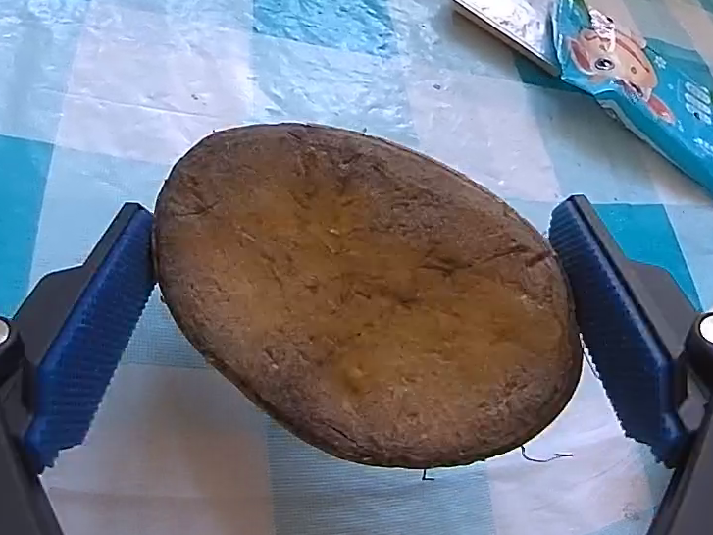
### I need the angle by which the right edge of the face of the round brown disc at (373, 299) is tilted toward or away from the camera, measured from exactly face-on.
5 degrees away.

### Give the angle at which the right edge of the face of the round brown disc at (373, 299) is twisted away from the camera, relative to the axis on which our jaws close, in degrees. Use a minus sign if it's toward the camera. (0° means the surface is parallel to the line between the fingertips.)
2

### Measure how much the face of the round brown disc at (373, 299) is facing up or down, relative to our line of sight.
16 degrees up.

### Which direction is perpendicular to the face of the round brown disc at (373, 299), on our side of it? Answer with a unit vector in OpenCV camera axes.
x=0.05, y=-0.33, z=-0.94

